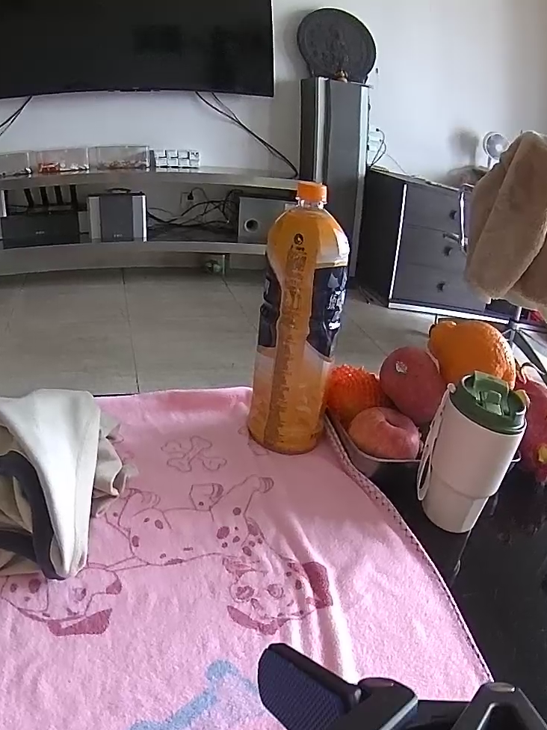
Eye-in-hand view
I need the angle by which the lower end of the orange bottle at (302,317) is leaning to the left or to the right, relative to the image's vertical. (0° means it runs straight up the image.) 9 deg to the left.
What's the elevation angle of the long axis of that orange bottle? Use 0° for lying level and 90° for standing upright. 88 deg.
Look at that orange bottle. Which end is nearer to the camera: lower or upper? The upper end.
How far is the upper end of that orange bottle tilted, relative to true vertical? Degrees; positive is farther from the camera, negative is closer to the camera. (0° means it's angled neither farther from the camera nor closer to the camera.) 2
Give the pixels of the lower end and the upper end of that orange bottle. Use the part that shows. (278,451) and (318,183)
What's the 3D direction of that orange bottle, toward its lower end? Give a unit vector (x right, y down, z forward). [-0.16, 0.92, 0.36]
